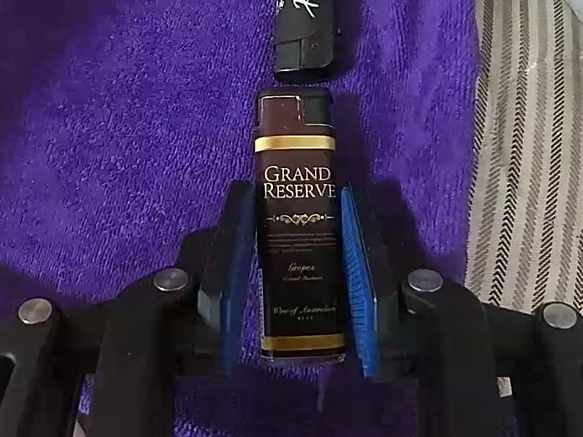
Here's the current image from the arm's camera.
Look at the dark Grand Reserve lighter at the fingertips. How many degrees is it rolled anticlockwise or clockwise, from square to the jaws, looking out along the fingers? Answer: 3° anticlockwise
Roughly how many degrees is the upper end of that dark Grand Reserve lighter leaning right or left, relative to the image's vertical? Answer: 2° left
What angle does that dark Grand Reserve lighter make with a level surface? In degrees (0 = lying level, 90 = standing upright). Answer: 1°
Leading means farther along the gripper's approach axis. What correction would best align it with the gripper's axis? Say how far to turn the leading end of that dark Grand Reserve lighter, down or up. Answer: turn it 51° down
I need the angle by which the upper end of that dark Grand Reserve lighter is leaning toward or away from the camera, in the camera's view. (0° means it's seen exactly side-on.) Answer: 6° away
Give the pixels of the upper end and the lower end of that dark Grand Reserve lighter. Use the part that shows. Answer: [292, 89] and [302, 363]
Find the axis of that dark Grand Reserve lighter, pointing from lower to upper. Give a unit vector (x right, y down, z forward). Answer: [-0.03, -0.99, 0.12]
